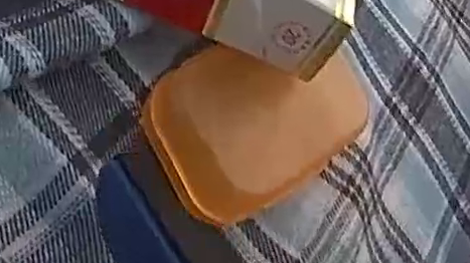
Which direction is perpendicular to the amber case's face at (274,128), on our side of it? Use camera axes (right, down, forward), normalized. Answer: x=0.49, y=-0.33, z=-0.81
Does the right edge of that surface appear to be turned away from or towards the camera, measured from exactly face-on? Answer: away
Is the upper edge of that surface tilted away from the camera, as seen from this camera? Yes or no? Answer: yes
